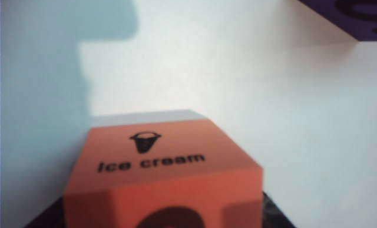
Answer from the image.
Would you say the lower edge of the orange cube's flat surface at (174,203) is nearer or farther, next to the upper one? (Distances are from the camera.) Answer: farther
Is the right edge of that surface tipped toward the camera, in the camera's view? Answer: no
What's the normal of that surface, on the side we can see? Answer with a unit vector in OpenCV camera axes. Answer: (0.21, 0.29, -0.94)
